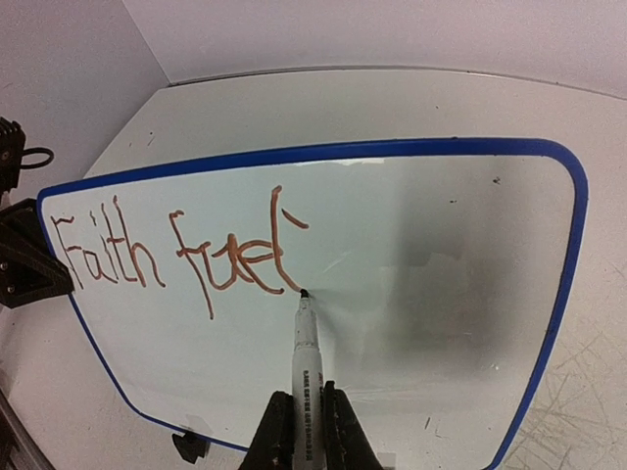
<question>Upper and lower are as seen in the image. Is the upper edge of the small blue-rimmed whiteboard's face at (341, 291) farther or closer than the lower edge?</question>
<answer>Closer.</answer>
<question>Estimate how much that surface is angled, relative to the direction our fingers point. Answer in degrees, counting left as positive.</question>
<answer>16</answer>
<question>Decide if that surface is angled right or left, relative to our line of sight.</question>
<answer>Left.</answer>
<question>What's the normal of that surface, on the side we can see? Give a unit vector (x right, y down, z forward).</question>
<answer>(-0.25, 0.40, -0.88)</answer>
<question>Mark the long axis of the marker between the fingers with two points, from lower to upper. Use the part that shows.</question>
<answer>(310, 469) and (304, 289)</answer>
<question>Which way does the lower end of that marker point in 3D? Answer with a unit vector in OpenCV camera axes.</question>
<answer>(0.04, 0.35, -0.93)</answer>
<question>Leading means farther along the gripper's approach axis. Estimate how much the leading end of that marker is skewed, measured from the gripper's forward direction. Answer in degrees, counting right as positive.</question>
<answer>-1</answer>
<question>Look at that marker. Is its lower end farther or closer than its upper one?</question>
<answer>Closer.</answer>
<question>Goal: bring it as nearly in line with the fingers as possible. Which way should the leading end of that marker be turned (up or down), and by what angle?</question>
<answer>Turn it 6° up.</answer>
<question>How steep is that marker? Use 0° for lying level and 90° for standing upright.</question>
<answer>32°.</answer>
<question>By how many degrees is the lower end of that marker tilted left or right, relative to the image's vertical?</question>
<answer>2° right.</answer>
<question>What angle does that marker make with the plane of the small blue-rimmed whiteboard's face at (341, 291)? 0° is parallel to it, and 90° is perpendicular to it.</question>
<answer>73°.</answer>
